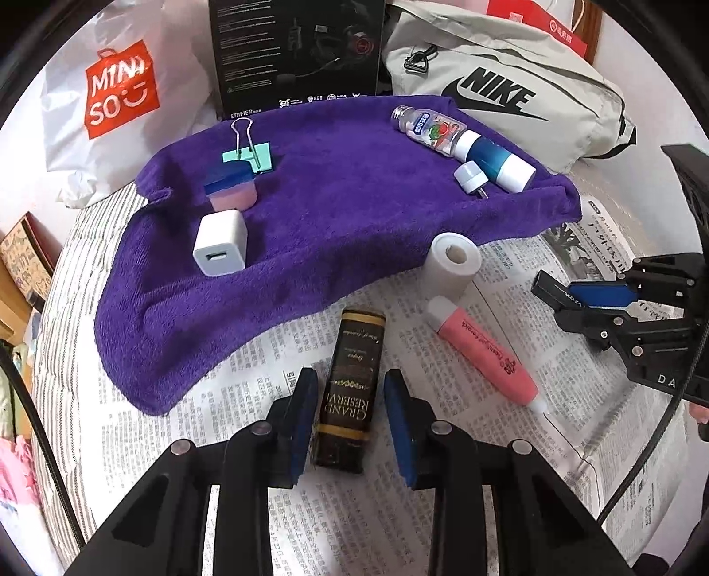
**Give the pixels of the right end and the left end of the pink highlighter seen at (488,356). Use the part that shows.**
(544,413) and (429,301)

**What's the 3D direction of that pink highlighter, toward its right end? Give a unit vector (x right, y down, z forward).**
[0.69, 0.63, -0.36]

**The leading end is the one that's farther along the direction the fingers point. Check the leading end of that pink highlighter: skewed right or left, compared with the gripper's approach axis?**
left

